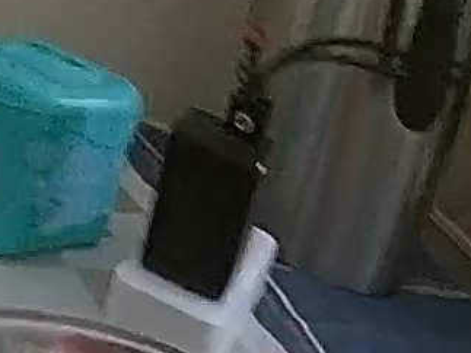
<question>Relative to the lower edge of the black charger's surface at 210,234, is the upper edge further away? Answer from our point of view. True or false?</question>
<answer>false</answer>
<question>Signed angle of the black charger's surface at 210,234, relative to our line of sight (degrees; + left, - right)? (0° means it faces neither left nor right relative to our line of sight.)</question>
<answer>15</answer>
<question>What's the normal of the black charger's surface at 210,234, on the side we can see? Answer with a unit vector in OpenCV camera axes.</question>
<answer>(-0.21, 0.30, -0.93)</answer>
